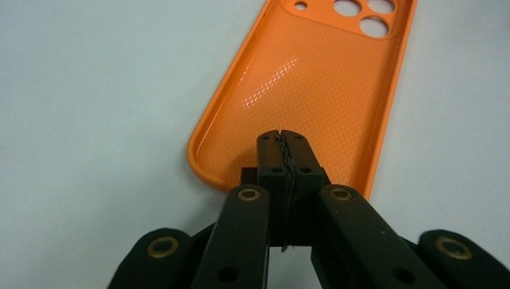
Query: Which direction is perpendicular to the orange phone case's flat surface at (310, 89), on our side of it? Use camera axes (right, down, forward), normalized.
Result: [0.01, -0.40, -0.92]
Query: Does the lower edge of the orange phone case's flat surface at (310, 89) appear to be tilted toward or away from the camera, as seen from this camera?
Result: toward the camera
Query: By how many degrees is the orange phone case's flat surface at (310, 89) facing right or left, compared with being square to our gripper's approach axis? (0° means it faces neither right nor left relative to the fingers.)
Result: 1° right
